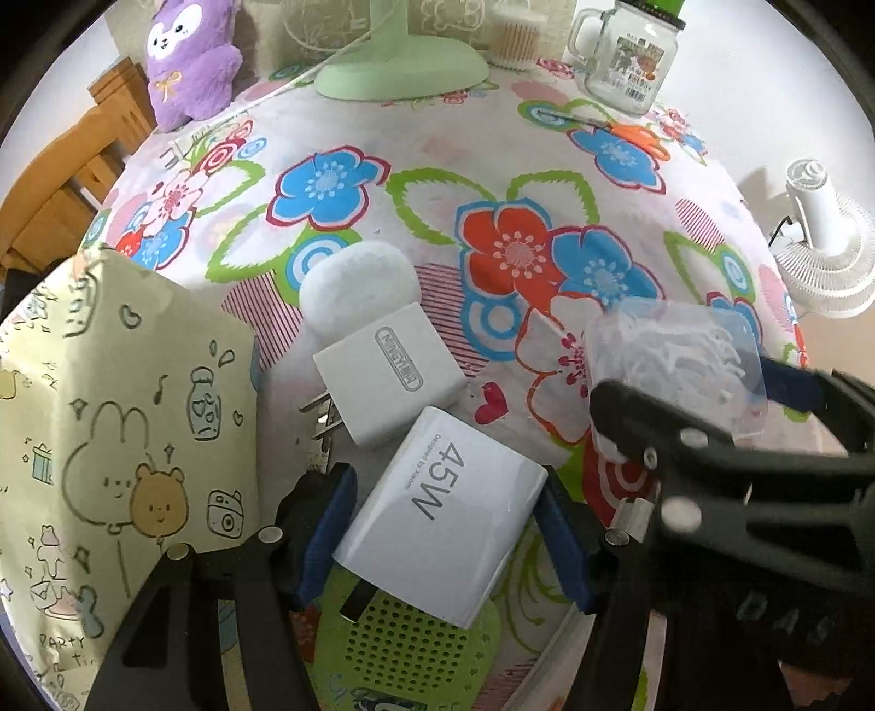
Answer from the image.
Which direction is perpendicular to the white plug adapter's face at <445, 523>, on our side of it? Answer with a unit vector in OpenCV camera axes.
[0.10, -0.52, -0.85]
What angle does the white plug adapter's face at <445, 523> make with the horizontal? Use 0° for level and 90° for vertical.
13°
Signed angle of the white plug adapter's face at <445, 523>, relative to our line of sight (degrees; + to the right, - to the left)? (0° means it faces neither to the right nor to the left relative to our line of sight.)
7
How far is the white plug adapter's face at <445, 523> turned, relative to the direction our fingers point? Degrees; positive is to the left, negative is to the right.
-7
